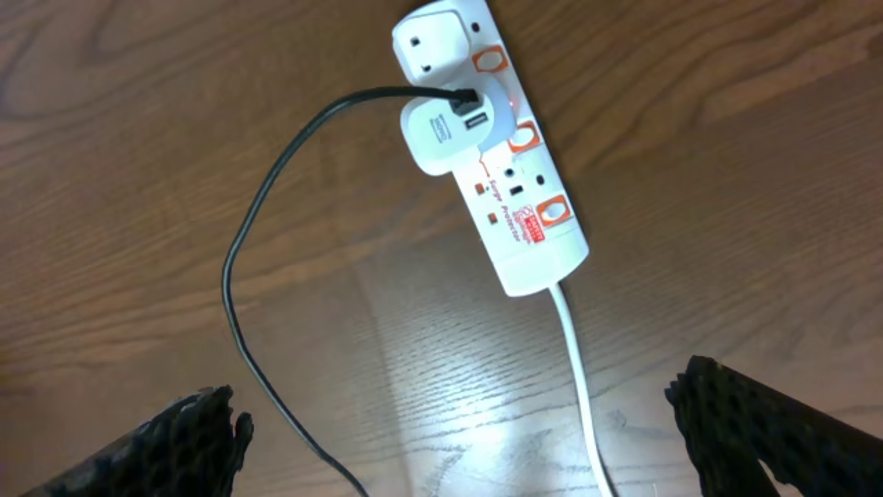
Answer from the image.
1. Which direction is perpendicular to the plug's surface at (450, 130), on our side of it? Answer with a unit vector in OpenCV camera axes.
[-0.17, 0.26, -0.95]
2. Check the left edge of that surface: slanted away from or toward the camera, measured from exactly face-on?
Away from the camera.
